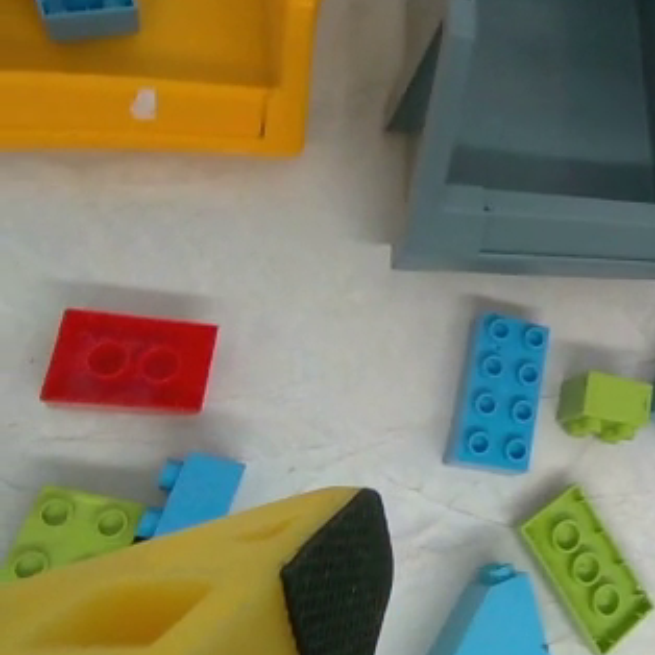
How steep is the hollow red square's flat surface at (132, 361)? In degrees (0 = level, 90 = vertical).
4°
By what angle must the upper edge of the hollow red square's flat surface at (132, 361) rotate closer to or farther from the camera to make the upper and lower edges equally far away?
Turn it closer to the camera by 6°
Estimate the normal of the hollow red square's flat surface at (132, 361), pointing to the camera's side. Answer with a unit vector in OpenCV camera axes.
x=0.14, y=-0.13, z=-0.98
